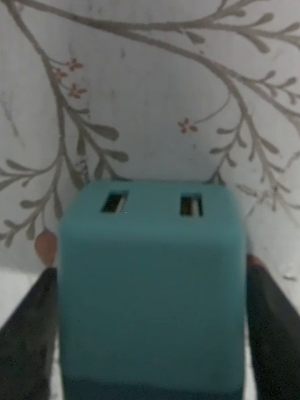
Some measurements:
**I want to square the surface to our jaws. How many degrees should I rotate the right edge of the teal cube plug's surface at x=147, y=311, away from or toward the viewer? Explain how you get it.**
Normal (right, down, forward): x=-0.08, y=0.32, z=-0.94
Line between the fingertips: x=1.00, y=-0.01, z=0.01
Result: turn it 5° away from the viewer

